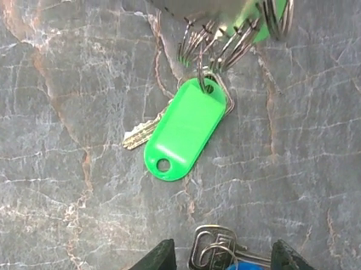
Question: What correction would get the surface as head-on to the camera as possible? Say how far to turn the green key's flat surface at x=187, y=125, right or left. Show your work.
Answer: Normal (right, down, forward): x=-0.07, y=-0.05, z=-1.00
Result: Turn it 3 deg right

